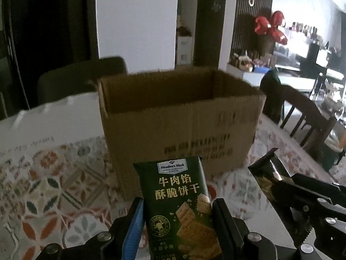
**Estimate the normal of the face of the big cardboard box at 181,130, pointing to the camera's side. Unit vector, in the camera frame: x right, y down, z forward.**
[0.36, 0.54, -0.76]

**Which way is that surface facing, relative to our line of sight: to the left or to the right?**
Right

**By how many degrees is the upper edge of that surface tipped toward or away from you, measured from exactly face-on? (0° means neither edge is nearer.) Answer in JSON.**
{"direction": "toward", "degrees": 36}

